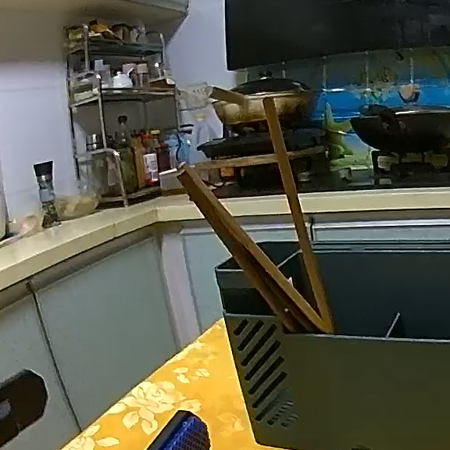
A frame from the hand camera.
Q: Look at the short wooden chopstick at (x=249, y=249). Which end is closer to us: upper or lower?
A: The upper end.
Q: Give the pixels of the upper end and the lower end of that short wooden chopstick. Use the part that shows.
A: (x=179, y=169) and (x=322, y=328)
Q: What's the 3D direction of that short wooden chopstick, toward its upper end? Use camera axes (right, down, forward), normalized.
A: (-0.65, -0.72, -0.24)
